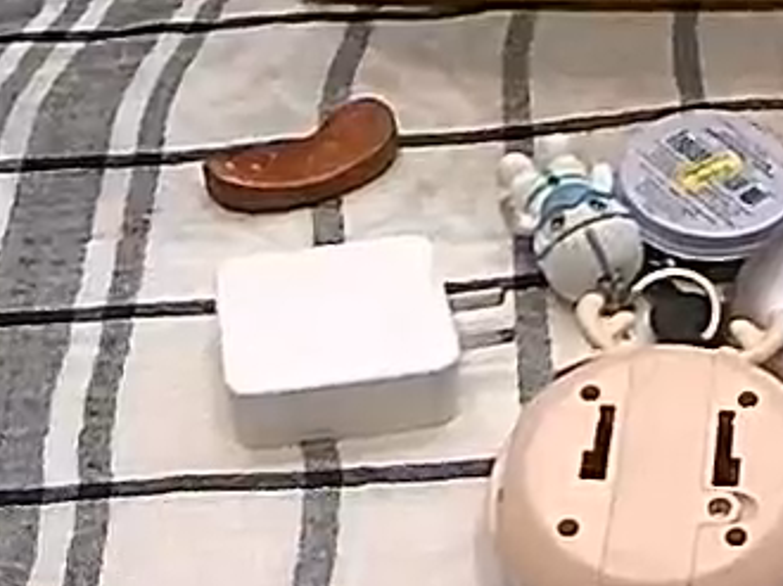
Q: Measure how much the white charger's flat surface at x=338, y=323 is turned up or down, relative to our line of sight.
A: Up by 39 degrees
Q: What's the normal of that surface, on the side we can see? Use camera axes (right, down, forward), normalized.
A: [-0.03, -0.64, -0.77]
